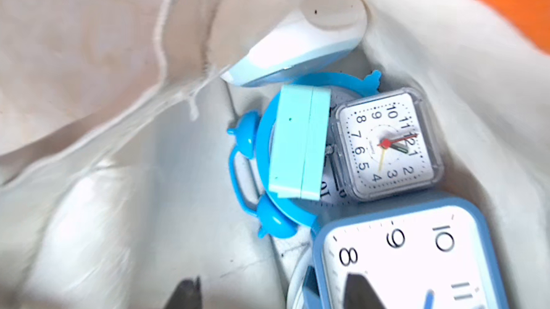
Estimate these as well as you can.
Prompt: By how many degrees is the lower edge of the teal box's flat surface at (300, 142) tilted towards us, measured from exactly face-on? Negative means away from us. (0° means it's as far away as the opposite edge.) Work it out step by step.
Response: Normal (right, down, forward): [-0.09, -0.09, -0.99]
Result: 7

